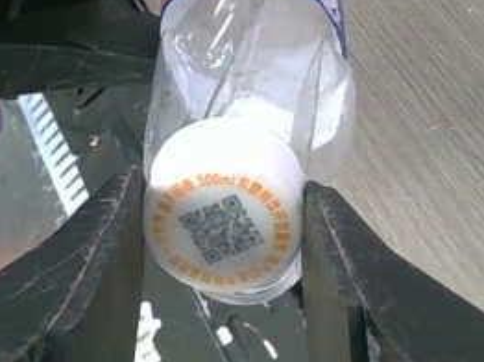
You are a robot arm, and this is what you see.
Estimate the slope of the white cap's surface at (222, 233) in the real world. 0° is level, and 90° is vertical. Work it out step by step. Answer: Normal (right, down, forward): (-0.06, 0.50, -0.86)
Up: (-0.54, -0.13, -0.83)
Result: 47°
